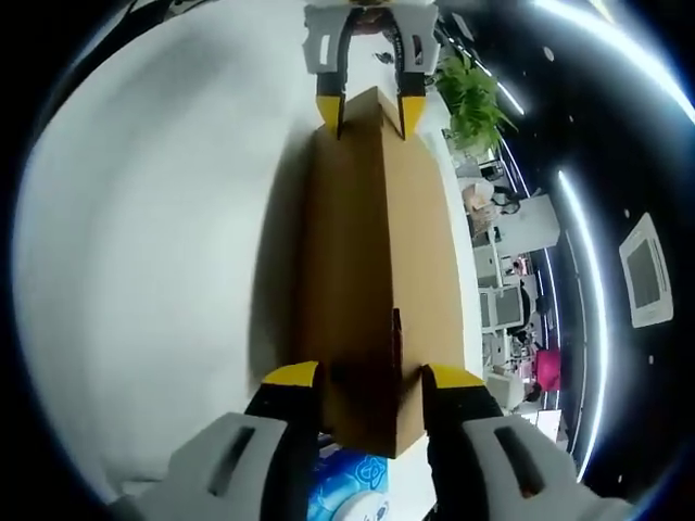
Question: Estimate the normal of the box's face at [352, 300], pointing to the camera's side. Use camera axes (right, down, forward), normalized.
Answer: (-0.63, -0.27, -0.73)

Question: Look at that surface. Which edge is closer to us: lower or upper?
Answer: The lower edge.

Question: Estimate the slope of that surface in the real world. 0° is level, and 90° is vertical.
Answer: 88°.

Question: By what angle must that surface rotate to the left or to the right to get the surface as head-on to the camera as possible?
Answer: Turn it to the right by 38°.

